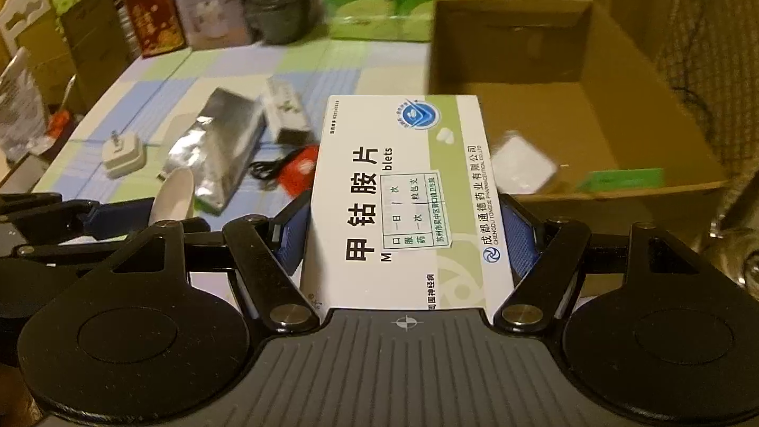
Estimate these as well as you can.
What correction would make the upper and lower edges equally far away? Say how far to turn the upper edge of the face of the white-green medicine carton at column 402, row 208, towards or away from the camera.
Turn it 29 deg towards the camera
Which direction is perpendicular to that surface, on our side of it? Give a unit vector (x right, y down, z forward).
x=-0.05, y=-0.48, z=-0.88
